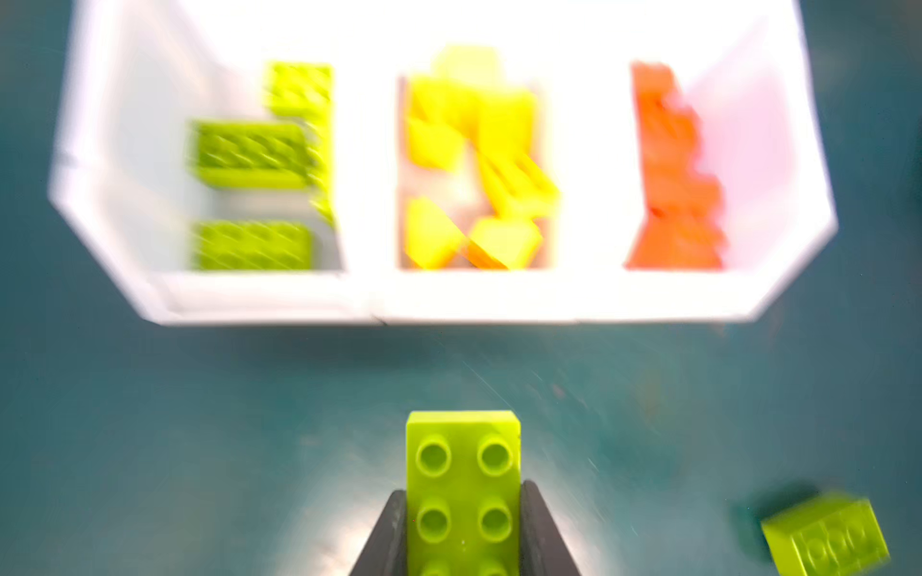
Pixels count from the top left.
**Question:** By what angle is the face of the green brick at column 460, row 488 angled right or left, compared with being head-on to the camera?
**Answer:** 3° right

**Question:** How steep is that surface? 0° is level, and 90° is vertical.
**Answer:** 5°

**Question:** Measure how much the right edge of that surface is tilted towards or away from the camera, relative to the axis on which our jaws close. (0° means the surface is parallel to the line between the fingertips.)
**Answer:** 1° away from the camera

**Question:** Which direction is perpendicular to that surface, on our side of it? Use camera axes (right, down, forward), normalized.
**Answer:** x=0.05, y=-0.17, z=-0.98

